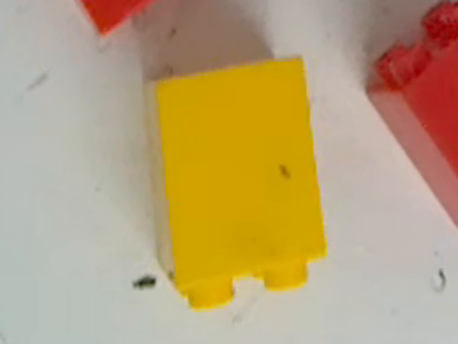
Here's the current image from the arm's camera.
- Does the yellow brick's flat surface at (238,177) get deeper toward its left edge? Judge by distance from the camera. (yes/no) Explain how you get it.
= Normal (right, down, forward): [0.14, 0.06, -0.99]
Result: No.
